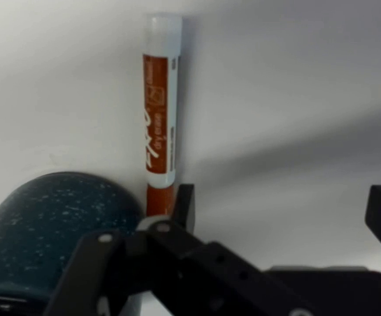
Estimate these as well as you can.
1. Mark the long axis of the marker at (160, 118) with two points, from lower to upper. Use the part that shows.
(161, 215) and (160, 13)
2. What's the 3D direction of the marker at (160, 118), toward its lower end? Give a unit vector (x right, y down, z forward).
(-0.04, 0.88, 0.47)
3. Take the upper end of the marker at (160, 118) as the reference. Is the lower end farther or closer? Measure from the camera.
Farther
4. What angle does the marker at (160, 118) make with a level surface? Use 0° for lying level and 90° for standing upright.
1 degree
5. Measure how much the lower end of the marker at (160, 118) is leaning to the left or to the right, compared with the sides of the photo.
0 degrees
